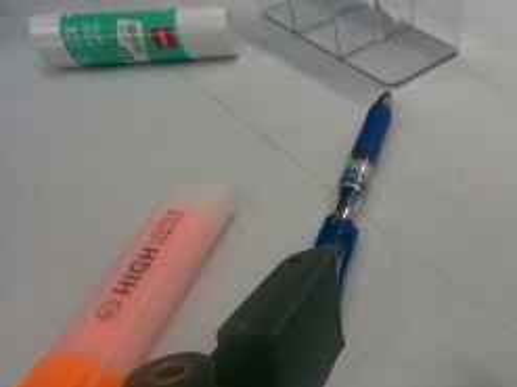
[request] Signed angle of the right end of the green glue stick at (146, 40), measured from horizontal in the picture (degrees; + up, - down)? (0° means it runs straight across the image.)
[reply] 2
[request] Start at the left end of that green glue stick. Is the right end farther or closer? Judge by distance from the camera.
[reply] closer
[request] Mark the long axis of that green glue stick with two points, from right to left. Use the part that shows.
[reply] (239, 36) and (34, 43)
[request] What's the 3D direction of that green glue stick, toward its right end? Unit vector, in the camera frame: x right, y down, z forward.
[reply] x=0.97, y=-0.11, z=-0.22
